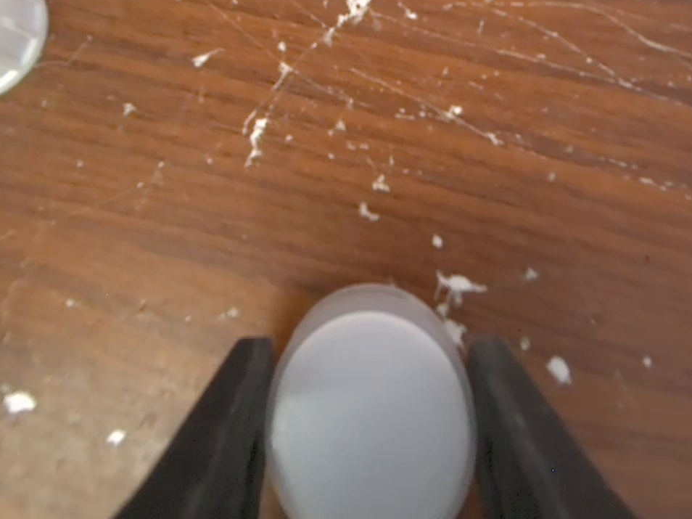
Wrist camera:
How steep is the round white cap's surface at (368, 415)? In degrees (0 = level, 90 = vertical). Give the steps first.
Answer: Normal (right, down, forward): (0.00, 0.10, -0.99)
Up: (-0.03, 0.08, -1.00)
Result: 2°
